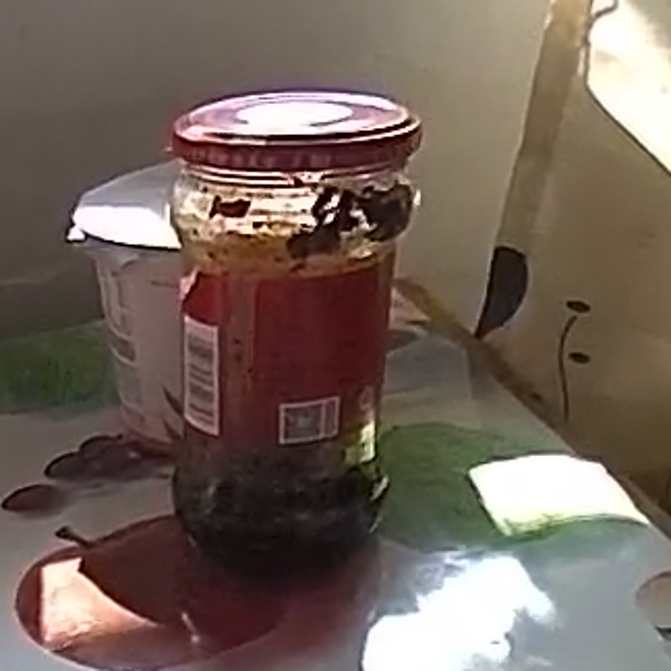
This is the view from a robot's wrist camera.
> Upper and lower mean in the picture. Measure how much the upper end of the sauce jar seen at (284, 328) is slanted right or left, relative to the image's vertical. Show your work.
Ends: upper (311, 91); lower (270, 568)
Result: Right by 5°.
